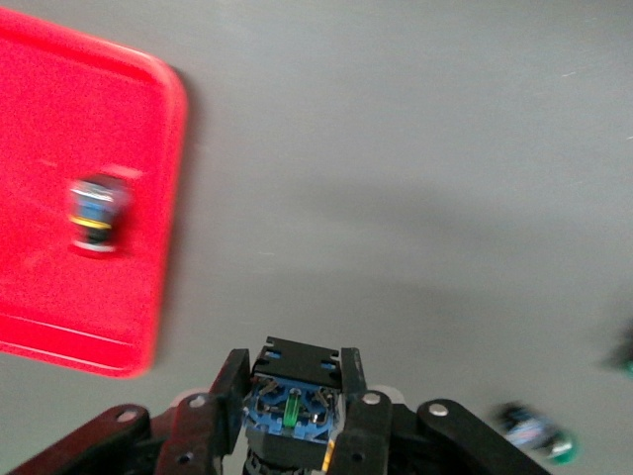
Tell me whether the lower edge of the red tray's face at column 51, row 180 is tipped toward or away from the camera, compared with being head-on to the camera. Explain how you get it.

Normal (right, down, forward): x=-0.05, y=0.36, z=-0.93
Result: Away

